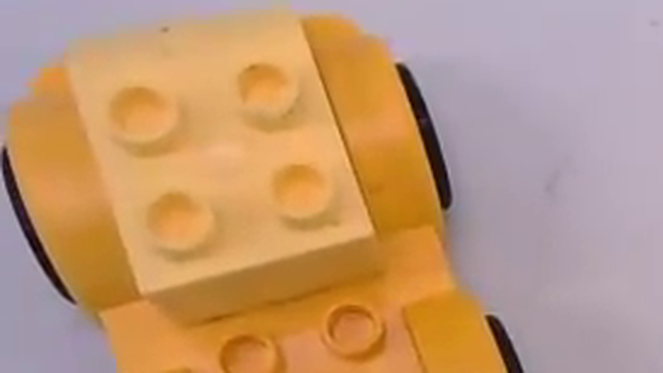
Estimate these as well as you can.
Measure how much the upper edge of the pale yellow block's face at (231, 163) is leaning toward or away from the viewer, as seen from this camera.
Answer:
21 degrees away
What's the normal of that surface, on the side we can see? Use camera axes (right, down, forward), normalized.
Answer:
(-0.08, -0.34, -0.94)
